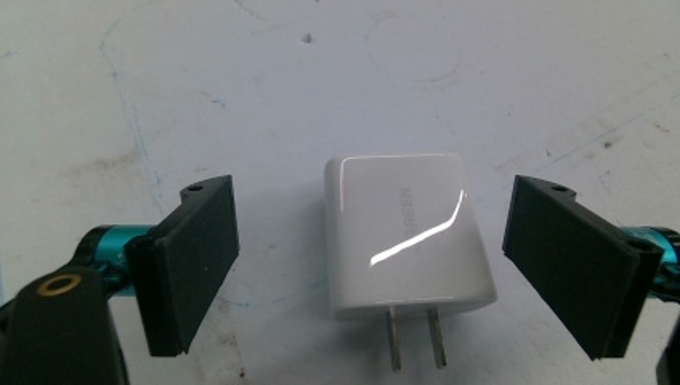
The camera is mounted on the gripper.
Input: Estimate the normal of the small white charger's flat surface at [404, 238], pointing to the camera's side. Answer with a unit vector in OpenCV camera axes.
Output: [0.04, -0.47, -0.88]
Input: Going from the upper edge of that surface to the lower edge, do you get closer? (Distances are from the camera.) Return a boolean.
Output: True
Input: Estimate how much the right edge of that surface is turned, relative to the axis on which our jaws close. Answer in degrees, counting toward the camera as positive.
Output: -2
